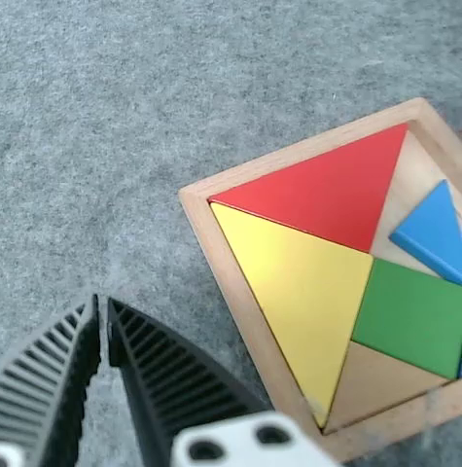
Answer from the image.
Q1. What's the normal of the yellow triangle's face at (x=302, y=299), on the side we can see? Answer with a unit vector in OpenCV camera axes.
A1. (0.01, -0.42, -0.91)

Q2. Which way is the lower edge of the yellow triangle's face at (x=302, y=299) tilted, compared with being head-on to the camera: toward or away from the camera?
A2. Toward.

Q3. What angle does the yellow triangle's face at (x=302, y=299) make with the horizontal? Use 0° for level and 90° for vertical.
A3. 2 deg.

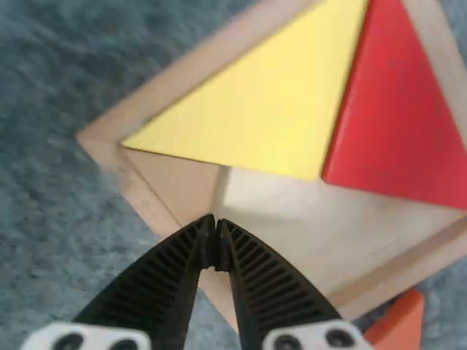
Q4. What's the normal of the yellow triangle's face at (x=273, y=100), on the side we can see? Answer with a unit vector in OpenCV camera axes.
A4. (0.07, 0.26, -0.96)

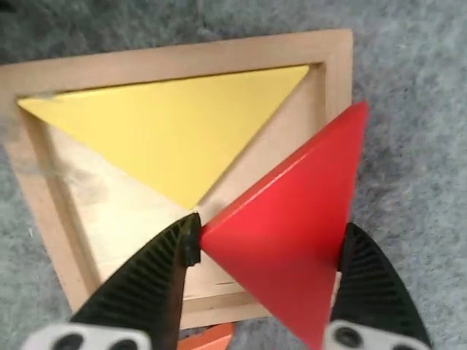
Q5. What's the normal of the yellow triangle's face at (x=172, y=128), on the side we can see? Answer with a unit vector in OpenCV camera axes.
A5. (0.12, 0.36, -0.93)

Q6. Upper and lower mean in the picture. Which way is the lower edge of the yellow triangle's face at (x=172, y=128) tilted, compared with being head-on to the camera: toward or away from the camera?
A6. Away.

